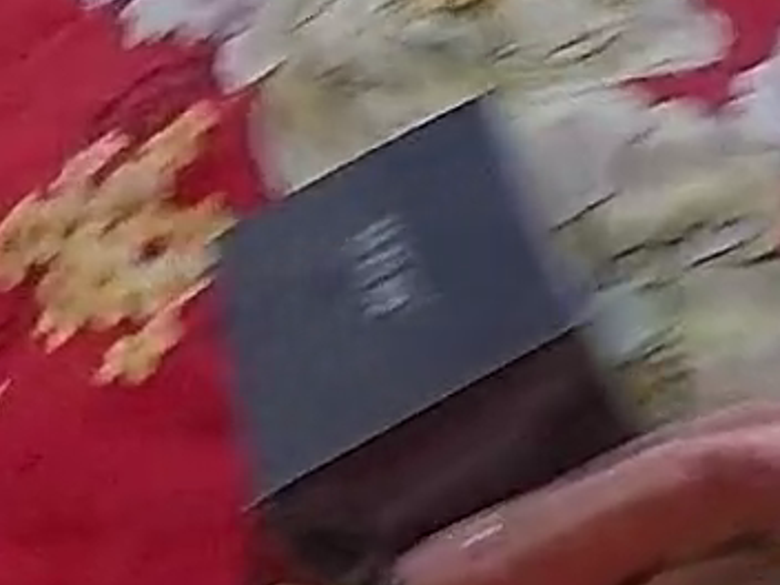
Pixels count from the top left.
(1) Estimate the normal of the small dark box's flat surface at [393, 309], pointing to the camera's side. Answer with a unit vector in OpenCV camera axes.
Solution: [-0.42, -0.60, -0.68]
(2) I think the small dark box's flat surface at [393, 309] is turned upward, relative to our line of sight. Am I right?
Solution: Yes.
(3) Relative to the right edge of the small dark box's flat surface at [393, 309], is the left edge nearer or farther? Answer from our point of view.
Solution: Farther.
